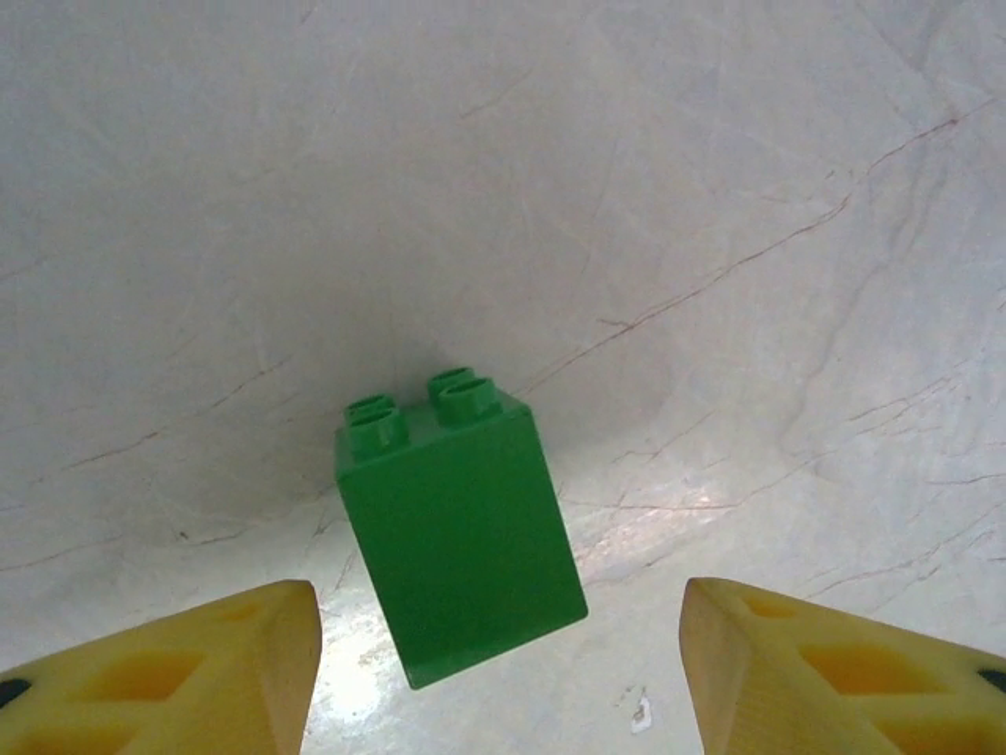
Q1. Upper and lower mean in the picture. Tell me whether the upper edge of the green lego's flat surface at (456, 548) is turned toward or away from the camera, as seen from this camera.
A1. Toward

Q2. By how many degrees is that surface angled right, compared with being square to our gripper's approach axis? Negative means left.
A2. 10

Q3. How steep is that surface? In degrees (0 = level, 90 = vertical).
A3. 5 deg

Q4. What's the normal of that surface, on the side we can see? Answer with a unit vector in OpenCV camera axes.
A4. (0.18, 0.18, -0.97)

